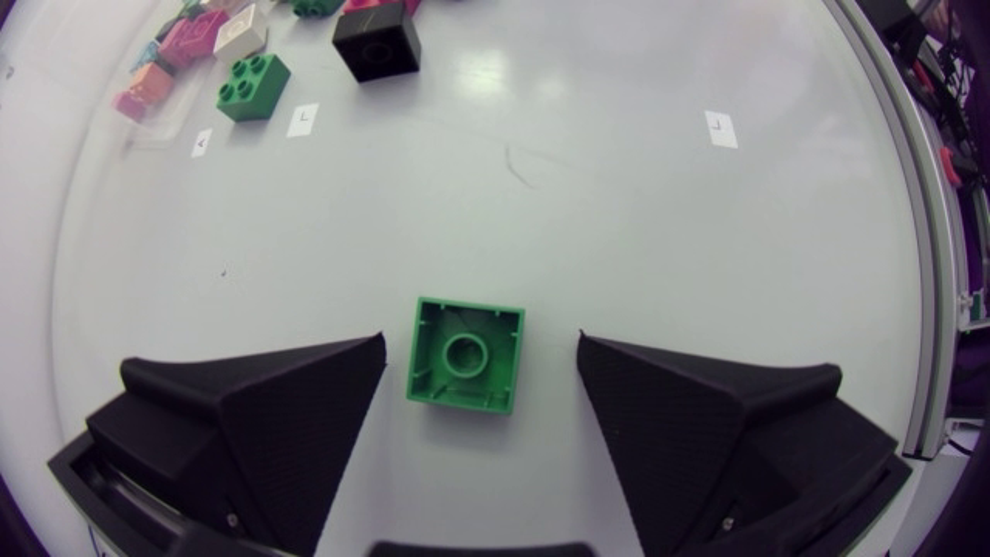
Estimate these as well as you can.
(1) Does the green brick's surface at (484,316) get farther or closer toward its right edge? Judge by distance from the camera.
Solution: Closer.
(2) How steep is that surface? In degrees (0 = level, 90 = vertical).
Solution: 6 degrees.
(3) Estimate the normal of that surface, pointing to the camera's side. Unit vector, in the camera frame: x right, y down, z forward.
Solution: x=-0.16, y=-0.15, z=-0.98
